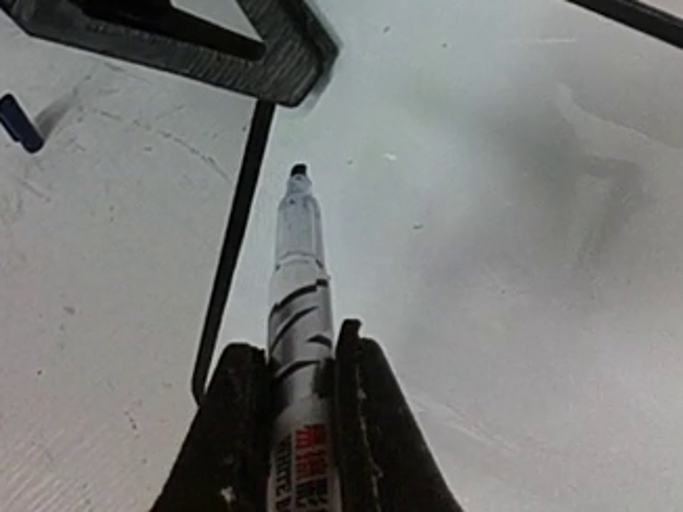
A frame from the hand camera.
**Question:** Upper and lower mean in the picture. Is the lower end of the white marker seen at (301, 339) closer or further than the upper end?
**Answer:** closer

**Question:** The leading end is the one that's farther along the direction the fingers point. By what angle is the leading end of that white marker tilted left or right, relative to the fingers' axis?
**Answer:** 0°

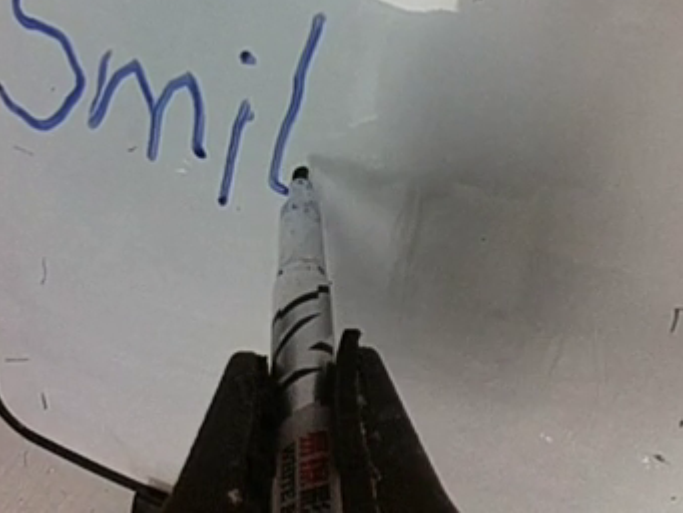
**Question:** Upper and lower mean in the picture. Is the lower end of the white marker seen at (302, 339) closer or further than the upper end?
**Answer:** closer

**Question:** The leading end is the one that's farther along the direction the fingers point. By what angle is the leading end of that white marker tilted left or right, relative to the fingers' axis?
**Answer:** 0°

